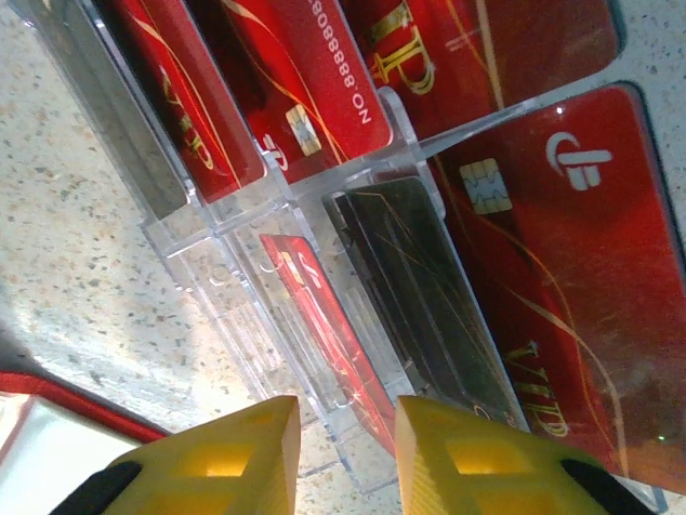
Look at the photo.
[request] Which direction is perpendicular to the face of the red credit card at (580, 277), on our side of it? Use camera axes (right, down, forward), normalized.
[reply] (-0.67, 0.48, -0.57)
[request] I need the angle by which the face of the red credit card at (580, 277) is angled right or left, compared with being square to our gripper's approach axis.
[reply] left by 43°
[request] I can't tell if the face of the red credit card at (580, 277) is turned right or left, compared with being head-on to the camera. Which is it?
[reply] left
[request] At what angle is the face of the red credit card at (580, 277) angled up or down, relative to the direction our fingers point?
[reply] down by 13°
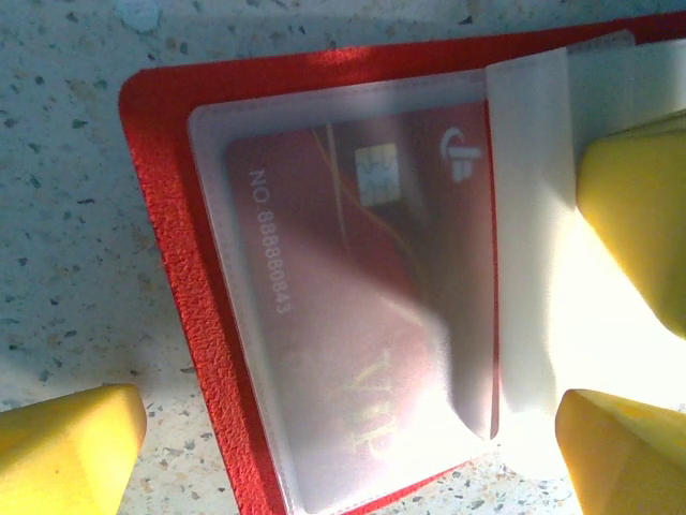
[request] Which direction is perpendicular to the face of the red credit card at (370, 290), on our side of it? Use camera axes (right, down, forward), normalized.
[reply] (0.33, 0.30, -0.89)
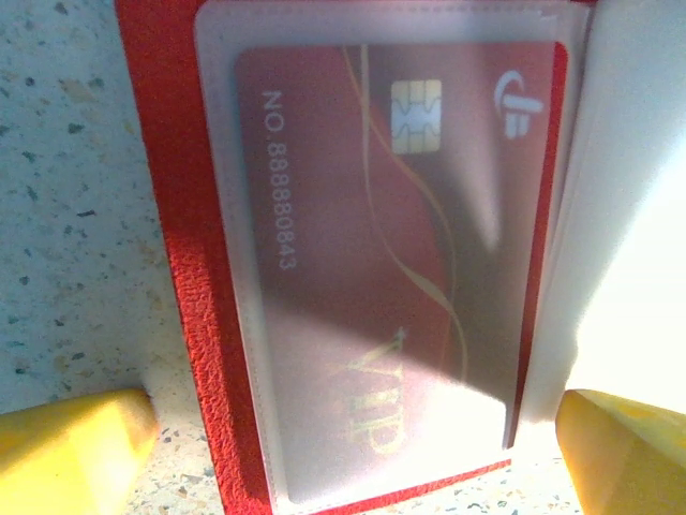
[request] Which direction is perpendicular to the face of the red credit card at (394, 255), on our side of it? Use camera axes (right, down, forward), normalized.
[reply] (0.22, 0.33, -0.92)
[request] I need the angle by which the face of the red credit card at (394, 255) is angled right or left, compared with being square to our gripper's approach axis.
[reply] right by 14°
